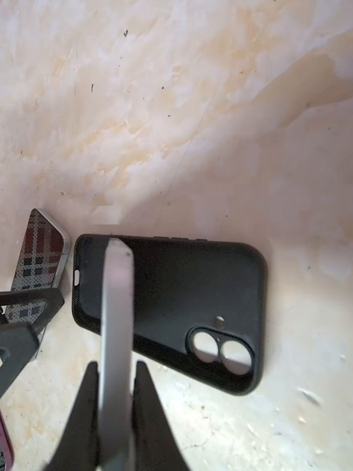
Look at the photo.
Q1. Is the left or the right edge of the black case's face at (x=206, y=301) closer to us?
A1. the right edge

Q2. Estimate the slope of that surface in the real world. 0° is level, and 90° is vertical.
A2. 5 deg

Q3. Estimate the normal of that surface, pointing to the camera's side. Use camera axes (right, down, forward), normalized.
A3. x=-0.47, y=0.07, z=-0.88

